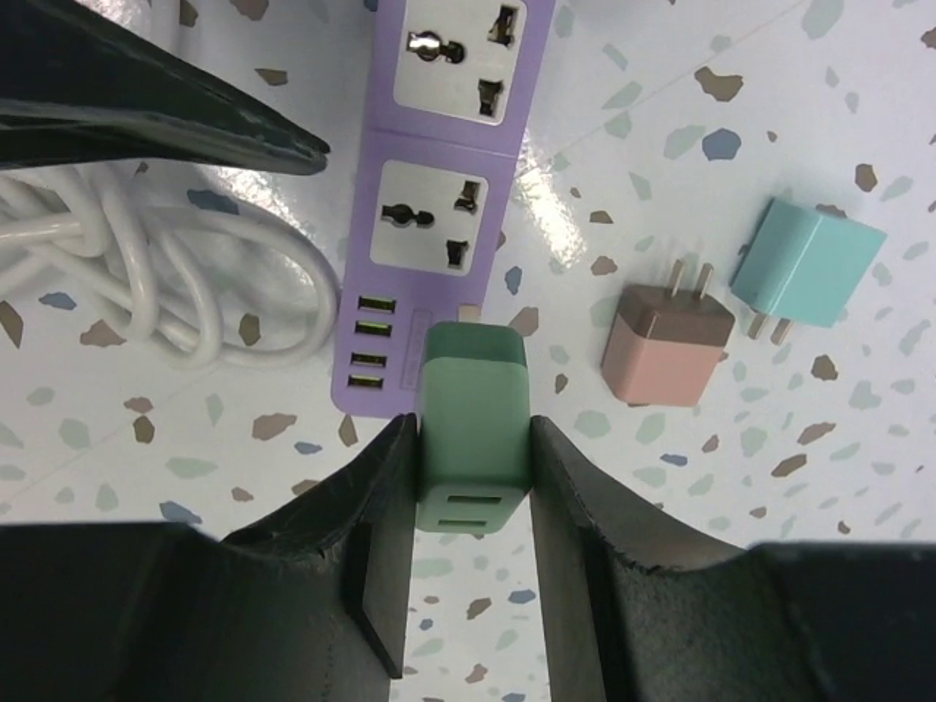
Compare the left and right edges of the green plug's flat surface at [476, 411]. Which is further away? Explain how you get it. Normal (right, down, forward): [0.15, -0.53, -0.83]
Result: the right edge
